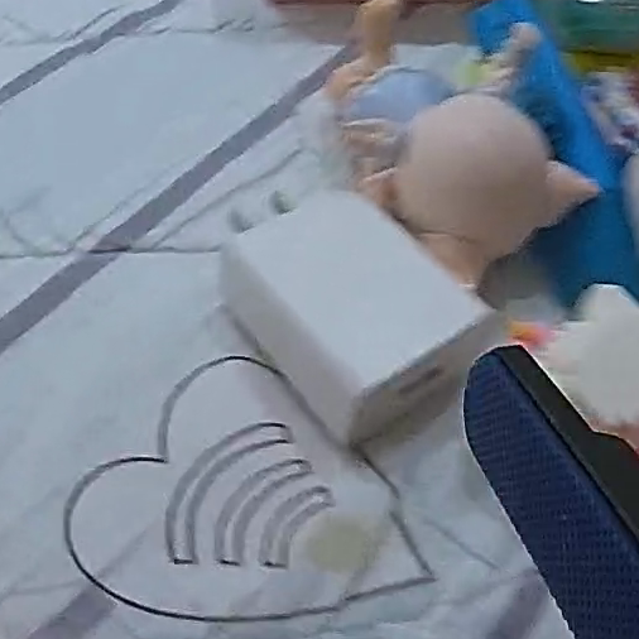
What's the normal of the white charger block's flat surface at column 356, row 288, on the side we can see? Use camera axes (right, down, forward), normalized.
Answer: x=0.06, y=-0.57, z=-0.82
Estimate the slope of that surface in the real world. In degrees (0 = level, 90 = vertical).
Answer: 1°.
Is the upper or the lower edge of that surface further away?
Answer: Upper.
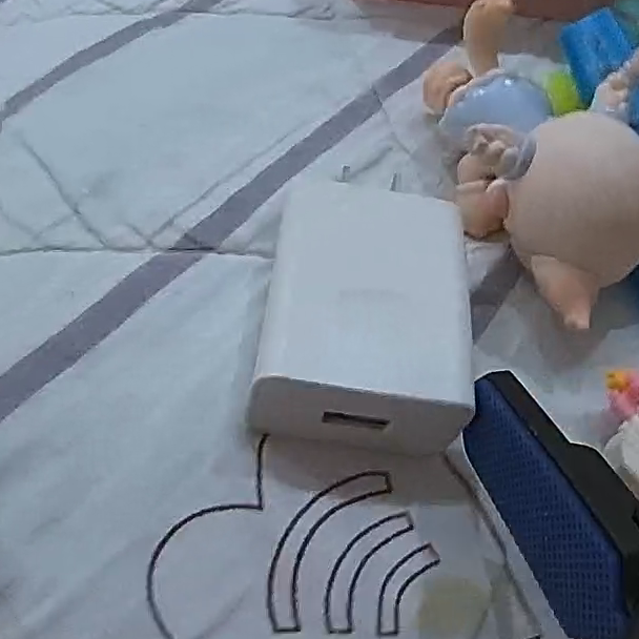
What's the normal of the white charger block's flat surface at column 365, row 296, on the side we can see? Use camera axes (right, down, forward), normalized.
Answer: x=0.17, y=-0.51, z=-0.84
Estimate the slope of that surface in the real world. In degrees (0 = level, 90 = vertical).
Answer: 1°.
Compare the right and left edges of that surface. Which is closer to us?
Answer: Left.
